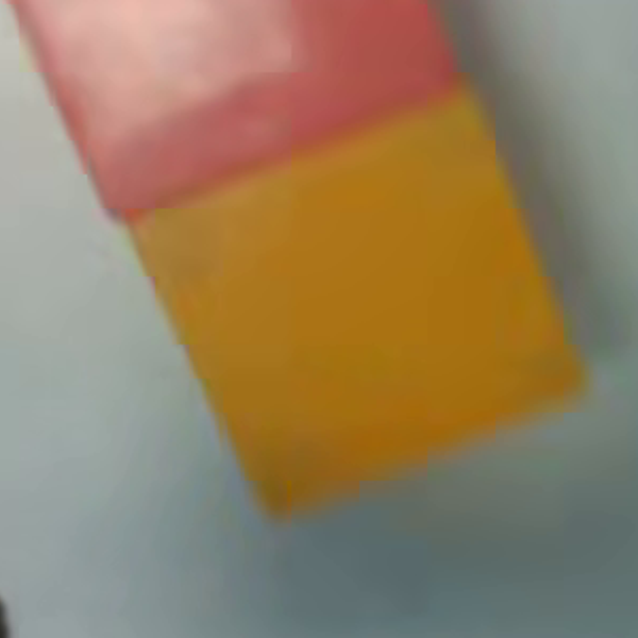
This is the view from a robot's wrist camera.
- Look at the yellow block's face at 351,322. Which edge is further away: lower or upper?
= the lower edge
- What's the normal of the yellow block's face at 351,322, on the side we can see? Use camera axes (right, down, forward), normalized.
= x=-0.01, y=0.25, z=-0.97
